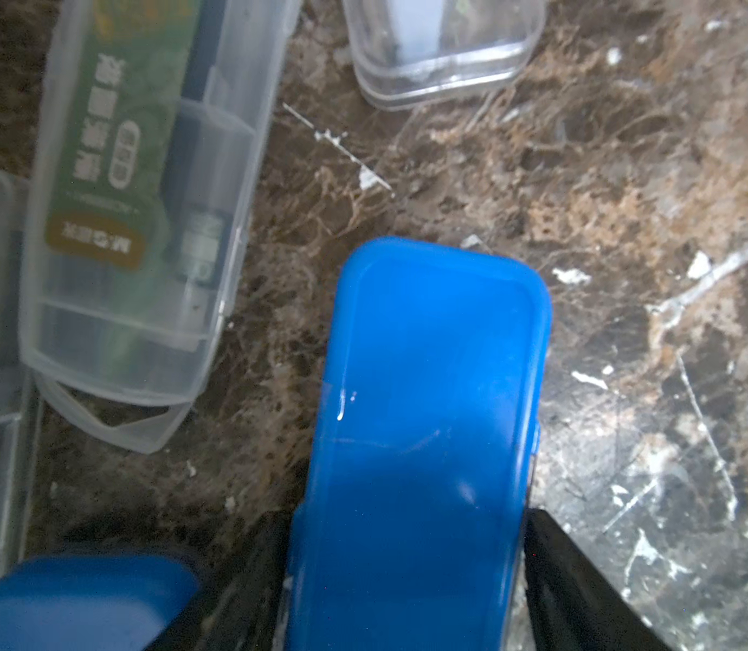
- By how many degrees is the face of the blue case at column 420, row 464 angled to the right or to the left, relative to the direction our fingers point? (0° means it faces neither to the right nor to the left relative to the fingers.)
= 1 degree right
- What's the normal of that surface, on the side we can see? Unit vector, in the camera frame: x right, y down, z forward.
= [-0.07, -0.01, -1.00]
